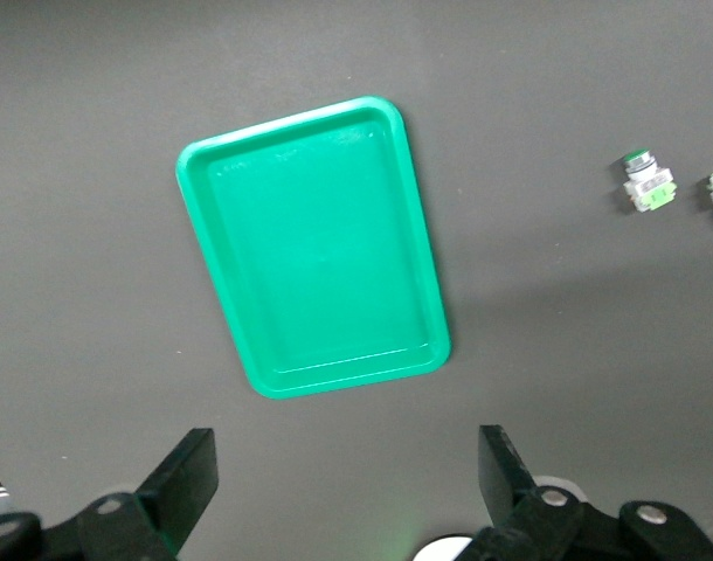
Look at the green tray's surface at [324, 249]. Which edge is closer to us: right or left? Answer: right
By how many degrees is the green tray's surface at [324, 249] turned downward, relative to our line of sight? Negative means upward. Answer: 14
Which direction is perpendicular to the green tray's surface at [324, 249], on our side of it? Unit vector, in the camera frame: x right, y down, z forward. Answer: [-0.12, 0.30, -0.95]
